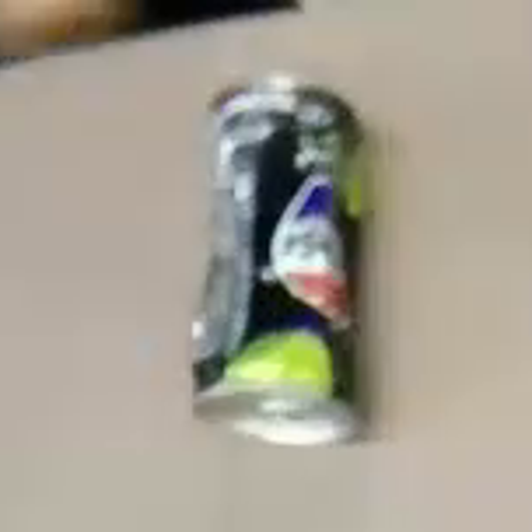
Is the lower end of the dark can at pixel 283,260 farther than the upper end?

no

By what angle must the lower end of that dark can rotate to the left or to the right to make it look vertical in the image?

turn it right by 2°

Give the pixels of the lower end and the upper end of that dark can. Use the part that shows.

274,442 and 286,78

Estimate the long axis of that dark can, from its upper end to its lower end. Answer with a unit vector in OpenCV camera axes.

[-0.06, 0.91, -0.42]

